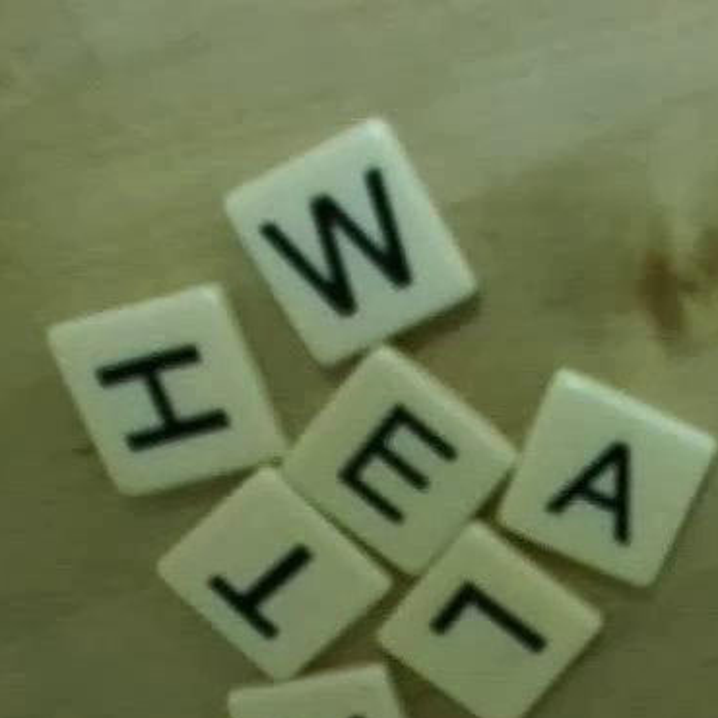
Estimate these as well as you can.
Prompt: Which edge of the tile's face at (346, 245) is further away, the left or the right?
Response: The left edge

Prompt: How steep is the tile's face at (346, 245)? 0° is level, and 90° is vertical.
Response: 1 degree

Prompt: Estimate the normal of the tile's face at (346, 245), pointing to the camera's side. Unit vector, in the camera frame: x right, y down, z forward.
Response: [-0.26, 0.16, -0.95]

